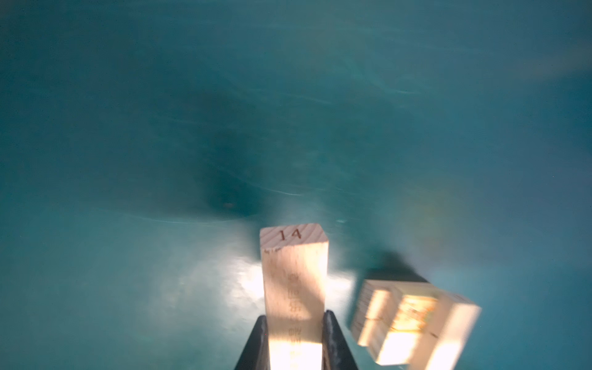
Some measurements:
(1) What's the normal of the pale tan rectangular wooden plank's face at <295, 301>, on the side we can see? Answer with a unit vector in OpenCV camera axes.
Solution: x=0.13, y=0.24, z=-0.96
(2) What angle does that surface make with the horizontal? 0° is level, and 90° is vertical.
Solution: 9°
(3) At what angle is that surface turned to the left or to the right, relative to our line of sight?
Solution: 10° to the right
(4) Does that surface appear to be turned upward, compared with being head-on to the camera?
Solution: No
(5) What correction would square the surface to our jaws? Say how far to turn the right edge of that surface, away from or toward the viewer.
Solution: Turn it 6° toward the viewer
